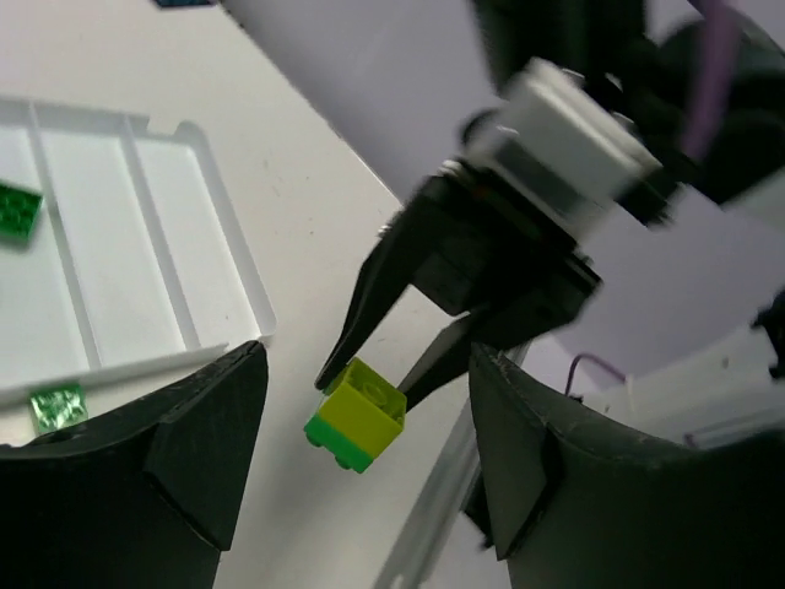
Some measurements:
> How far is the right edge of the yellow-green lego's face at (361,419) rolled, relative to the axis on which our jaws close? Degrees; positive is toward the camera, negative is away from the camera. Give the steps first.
Normal (right, down, forward): [-0.05, 0.20, -0.98]
Line between the fingertips: [1.00, 0.00, 0.01]
Result: 3
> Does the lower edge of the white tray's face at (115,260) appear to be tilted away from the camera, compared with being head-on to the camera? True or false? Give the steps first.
Normal (right, down, forward): [0.61, -0.46, -0.65]
Result: false
